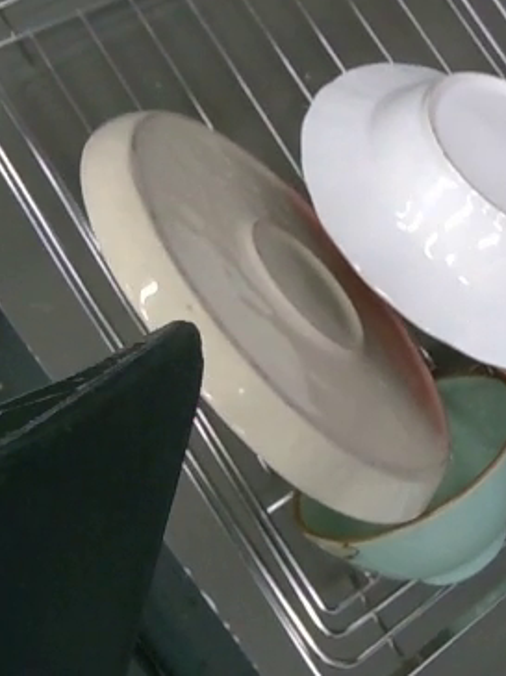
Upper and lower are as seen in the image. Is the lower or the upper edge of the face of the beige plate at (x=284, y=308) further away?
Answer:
upper
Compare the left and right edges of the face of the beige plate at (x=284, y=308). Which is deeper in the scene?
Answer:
right
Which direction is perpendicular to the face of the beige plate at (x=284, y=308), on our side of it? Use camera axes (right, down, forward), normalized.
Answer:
(0.68, -0.53, -0.51)
